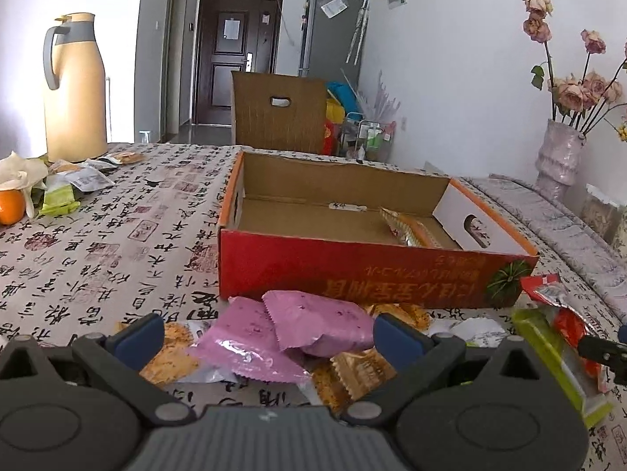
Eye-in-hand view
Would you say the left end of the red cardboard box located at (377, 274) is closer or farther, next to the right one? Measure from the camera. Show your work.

Ends: left (216, 257); right (535, 285)
Axis, right to left (right, down, forward): (-0.97, -0.12, -0.21)
Result: closer

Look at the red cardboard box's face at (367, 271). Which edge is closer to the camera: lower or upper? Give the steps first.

Normal (right, down, forward): (0.11, 0.53, -0.84)
Result: the upper edge

